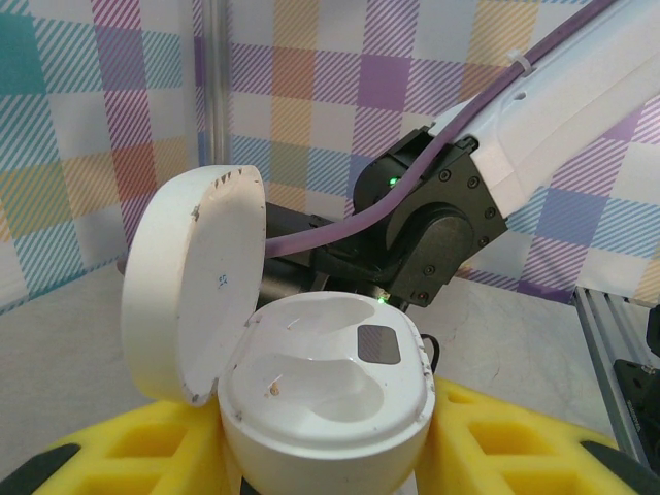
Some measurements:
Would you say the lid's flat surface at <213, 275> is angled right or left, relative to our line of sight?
Right.

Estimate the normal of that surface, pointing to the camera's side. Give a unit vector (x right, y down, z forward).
[0.99, 0.06, -0.11]

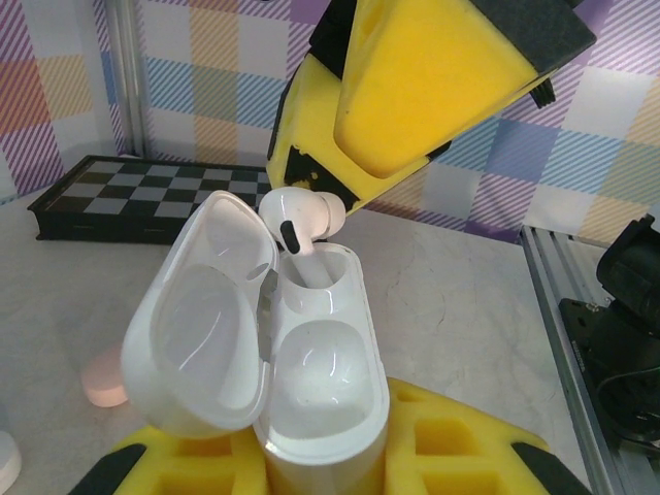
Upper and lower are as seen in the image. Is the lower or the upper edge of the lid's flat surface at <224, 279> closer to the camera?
Lower.

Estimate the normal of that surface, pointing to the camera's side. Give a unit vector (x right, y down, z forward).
[0.76, -0.59, -0.28]

